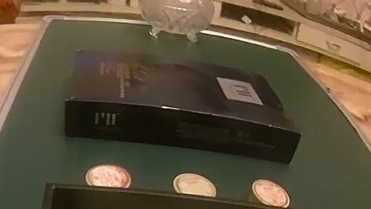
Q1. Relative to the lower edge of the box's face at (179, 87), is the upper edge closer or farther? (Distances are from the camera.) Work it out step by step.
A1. Normal (right, down, forward): x=0.19, y=-0.87, z=-0.45
Result: farther

